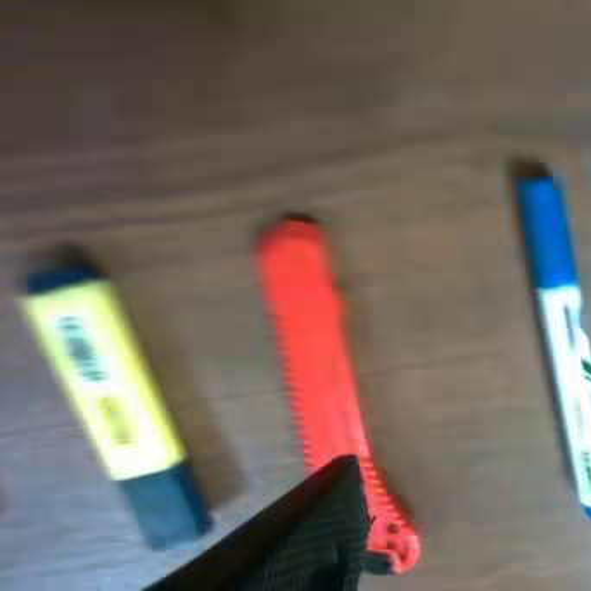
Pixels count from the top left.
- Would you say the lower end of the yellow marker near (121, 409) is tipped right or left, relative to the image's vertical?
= Right.
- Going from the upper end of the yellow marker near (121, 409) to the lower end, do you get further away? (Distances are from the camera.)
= Yes.
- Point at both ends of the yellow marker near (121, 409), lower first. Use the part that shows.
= (187, 542) and (51, 270)
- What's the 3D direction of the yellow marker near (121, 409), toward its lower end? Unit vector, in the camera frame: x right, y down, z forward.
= [0.34, 0.93, 0.14]
